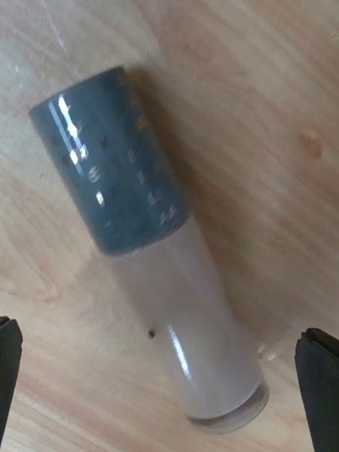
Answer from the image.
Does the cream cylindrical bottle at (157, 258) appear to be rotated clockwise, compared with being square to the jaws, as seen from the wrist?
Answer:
nope
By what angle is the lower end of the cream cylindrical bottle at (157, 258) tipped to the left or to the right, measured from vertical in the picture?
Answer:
26 degrees right
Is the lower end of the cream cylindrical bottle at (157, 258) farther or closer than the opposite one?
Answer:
farther
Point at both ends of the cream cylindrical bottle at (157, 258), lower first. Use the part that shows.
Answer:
(239, 427) and (73, 85)
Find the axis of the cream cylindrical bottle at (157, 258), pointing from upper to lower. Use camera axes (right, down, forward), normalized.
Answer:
x=0.41, y=0.87, z=0.26
